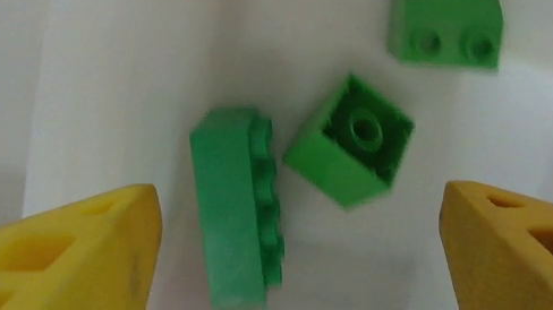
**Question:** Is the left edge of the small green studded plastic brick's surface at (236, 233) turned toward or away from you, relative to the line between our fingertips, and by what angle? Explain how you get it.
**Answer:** Normal (right, down, forward): x=-0.06, y=0.35, z=-0.94
Line between the fingertips: x=1.00, y=0.00, z=-0.05
Result: 1° away

